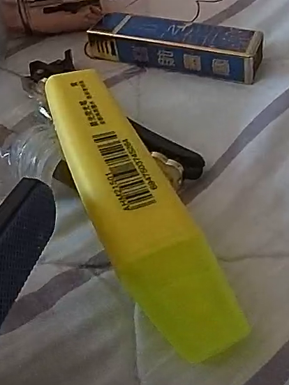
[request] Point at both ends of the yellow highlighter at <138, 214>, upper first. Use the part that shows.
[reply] <67, 69> and <221, 352>
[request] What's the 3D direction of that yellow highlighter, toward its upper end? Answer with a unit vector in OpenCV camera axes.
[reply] (-0.42, -0.78, 0.46)
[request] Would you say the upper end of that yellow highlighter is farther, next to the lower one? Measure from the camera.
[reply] yep
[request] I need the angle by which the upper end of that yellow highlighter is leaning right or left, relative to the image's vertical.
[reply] left by 28 degrees
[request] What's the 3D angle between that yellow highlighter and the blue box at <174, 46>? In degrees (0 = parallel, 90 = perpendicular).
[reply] 42 degrees
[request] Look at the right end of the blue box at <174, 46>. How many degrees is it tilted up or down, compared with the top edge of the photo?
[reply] down by 10 degrees
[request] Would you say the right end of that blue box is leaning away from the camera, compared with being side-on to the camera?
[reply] nope
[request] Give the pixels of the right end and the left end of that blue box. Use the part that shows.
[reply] <261, 61> and <87, 31>
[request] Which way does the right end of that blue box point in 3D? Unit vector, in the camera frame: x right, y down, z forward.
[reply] (0.89, 0.26, -0.36)
